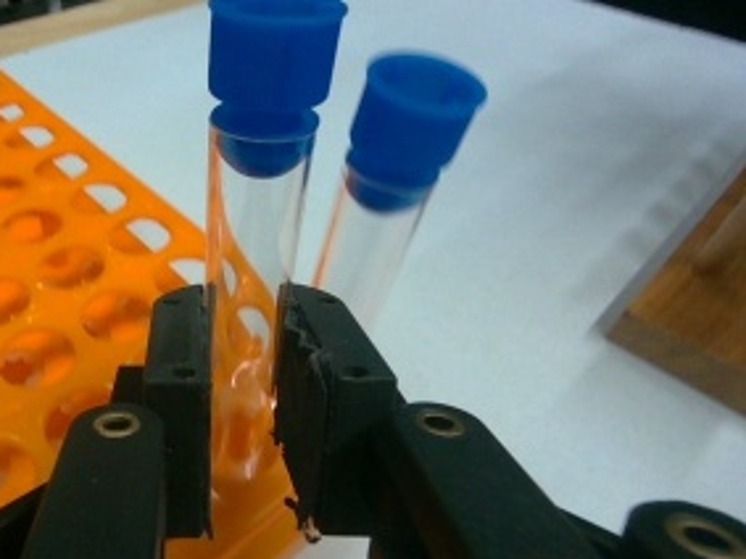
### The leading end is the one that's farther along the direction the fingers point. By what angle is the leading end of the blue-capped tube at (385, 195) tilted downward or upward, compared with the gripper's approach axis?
56° downward

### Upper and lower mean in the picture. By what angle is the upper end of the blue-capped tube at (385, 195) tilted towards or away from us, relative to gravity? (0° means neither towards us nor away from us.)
4° towards us

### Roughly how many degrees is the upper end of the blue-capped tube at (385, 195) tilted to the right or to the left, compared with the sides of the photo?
20° to the right

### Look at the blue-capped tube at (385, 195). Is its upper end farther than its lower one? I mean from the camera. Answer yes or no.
no

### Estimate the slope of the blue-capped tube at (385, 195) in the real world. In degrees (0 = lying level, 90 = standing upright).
86°

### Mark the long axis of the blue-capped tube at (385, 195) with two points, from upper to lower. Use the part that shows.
(435, 56) and (341, 318)

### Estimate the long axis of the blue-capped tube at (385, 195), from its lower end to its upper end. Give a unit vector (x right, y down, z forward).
x=0.25, y=-0.67, z=-0.70

